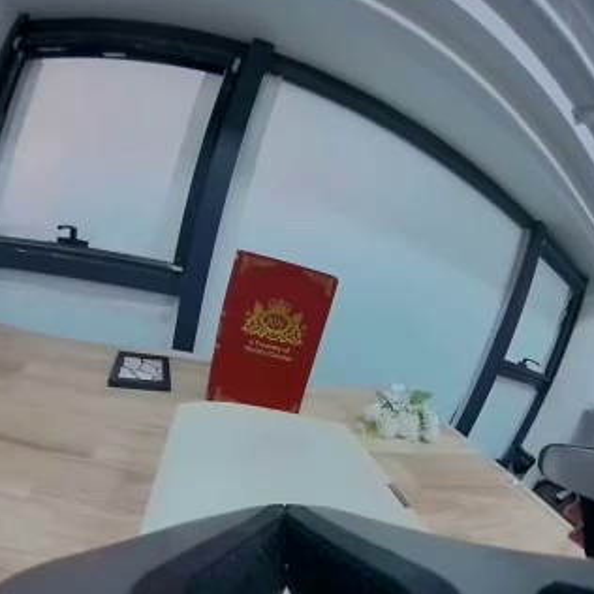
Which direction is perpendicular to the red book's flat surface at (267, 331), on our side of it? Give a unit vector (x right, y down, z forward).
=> x=0.08, y=0.06, z=-1.00
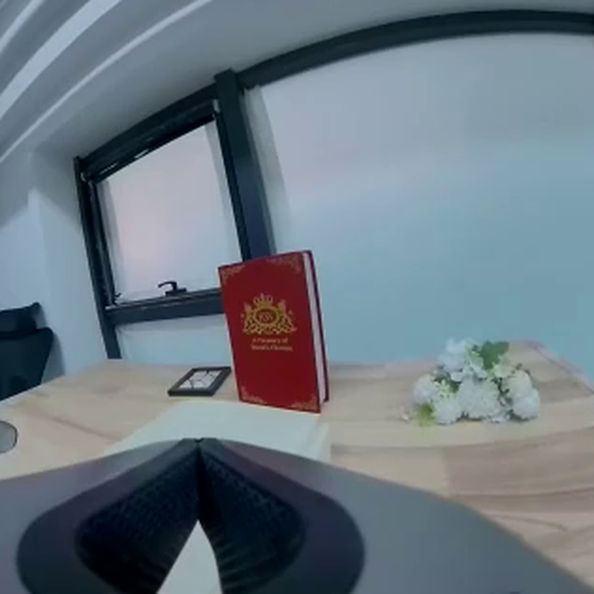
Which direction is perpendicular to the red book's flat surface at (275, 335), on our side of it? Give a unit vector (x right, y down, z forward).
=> x=-0.41, y=0.15, z=-0.90
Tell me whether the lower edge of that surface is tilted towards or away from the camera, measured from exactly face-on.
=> away
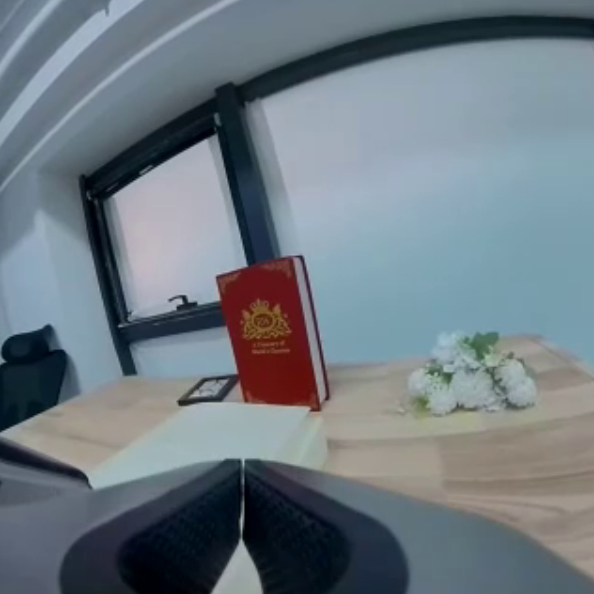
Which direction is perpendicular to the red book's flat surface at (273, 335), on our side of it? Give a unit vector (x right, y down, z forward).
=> x=-0.45, y=0.14, z=-0.88
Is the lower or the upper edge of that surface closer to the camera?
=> upper
